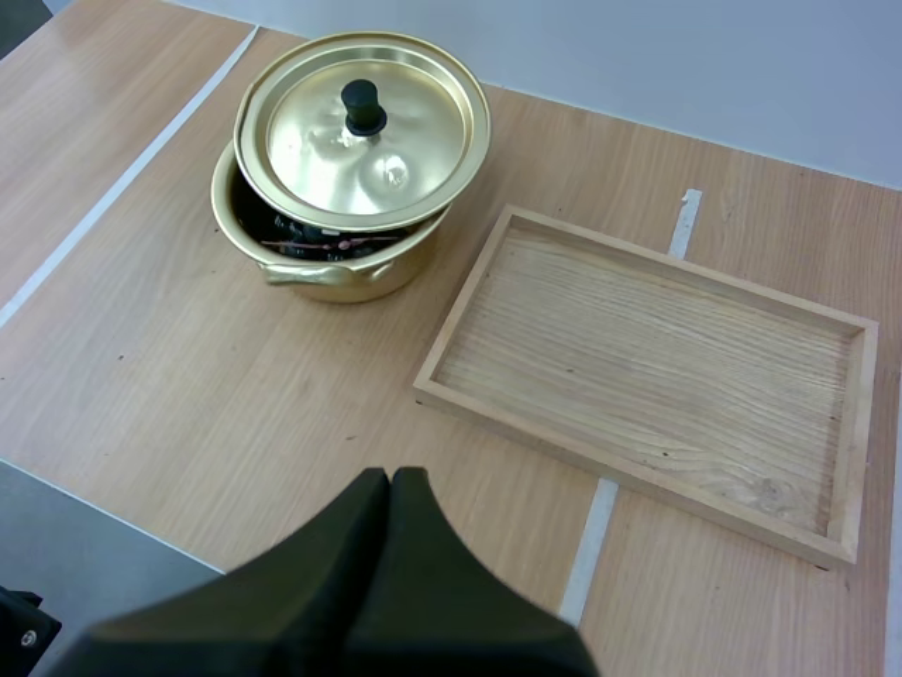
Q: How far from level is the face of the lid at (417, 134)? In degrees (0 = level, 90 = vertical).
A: 6°
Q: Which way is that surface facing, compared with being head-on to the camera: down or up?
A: up
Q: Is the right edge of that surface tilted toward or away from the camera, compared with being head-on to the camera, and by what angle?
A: toward the camera by 4°
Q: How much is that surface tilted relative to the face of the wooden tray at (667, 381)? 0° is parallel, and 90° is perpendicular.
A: 5°
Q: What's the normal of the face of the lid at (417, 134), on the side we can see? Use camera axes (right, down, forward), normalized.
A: (0.00, -0.38, -0.92)
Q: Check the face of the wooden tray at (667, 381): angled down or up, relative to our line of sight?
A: up
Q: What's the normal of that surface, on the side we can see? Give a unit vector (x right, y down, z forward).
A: (-0.04, -0.46, -0.89)
